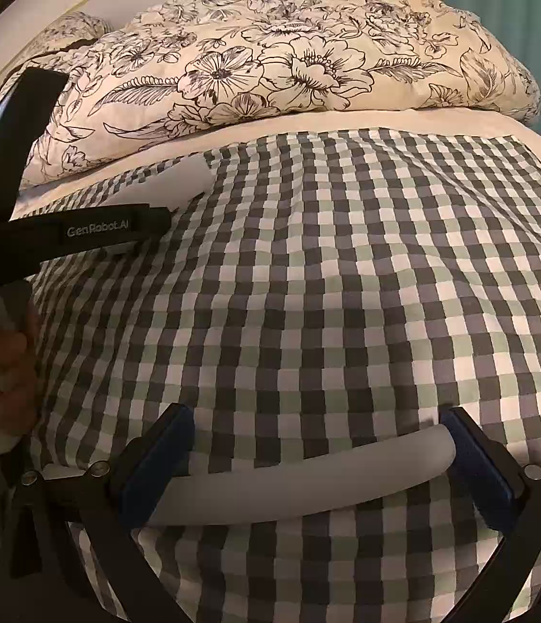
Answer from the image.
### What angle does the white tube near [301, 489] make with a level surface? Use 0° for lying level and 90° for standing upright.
1 deg

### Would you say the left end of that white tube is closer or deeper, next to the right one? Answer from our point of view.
deeper

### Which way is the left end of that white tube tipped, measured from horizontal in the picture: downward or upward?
downward

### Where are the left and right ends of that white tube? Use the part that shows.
[144, 505] and [453, 442]

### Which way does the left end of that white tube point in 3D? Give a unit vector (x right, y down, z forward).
[-0.96, 0.25, 0.09]

